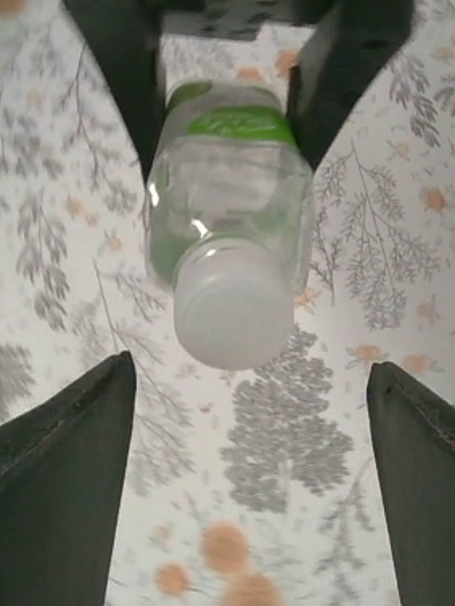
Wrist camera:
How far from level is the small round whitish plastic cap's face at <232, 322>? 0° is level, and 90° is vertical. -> 40°.
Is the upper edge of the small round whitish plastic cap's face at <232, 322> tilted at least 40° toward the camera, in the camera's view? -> No.
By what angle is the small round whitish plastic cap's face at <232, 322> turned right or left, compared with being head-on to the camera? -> 0°.
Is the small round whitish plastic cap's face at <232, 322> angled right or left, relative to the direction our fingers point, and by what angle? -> 3° right.
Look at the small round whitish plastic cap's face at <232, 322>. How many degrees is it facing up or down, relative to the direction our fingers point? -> 25° up.
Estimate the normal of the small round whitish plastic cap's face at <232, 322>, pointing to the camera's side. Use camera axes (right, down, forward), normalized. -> [0.00, 0.43, -0.90]
